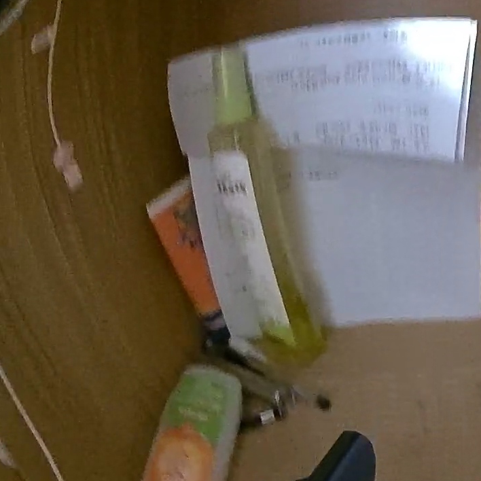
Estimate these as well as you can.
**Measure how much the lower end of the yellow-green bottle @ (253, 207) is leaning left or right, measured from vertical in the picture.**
right by 13°

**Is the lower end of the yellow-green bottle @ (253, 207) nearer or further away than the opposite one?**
further away

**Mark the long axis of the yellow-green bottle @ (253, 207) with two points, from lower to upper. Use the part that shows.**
(303, 363) and (230, 46)

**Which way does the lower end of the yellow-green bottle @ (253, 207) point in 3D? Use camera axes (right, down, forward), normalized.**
[0.31, 0.89, 0.34]

